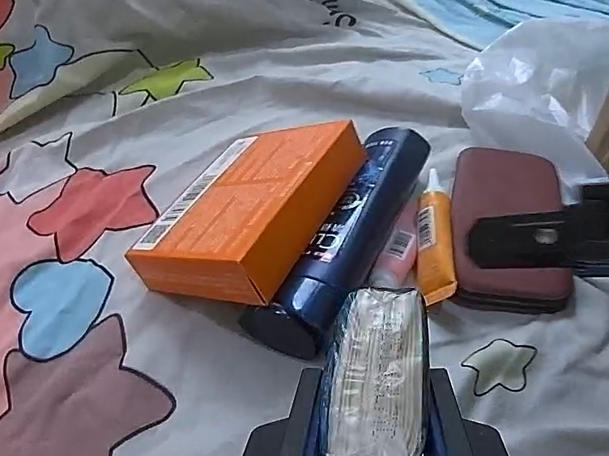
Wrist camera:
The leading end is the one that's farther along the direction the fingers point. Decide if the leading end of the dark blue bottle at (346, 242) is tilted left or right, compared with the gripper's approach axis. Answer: right
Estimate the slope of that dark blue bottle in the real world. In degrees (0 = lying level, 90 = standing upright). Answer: 3°
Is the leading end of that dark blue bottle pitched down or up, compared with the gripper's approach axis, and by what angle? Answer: 37° up
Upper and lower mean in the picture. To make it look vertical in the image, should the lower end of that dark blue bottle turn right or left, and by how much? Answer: turn it 30° right
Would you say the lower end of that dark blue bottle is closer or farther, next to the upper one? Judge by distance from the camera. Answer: closer
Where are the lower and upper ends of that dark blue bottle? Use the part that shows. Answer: (280, 356) and (413, 130)
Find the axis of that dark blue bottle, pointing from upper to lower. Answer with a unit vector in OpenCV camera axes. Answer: (-0.46, 0.69, -0.55)
